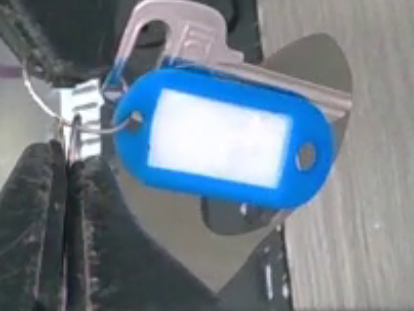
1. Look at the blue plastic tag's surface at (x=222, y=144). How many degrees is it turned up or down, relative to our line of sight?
7° down
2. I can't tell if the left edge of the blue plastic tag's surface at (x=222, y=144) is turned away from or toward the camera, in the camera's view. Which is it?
Toward the camera
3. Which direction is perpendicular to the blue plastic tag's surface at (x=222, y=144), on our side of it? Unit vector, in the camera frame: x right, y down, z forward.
[0.52, 0.11, -0.85]
